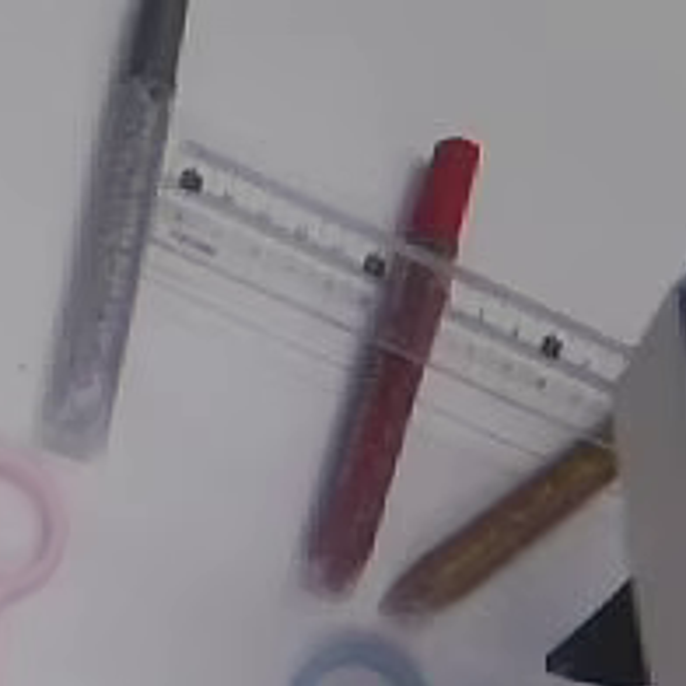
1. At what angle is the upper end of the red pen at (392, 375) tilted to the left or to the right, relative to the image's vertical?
Right by 16 degrees.
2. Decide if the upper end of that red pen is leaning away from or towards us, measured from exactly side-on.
Away.
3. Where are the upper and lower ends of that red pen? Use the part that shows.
(461, 139) and (328, 593)
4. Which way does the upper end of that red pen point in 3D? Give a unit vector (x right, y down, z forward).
x=0.21, y=-0.78, z=0.58
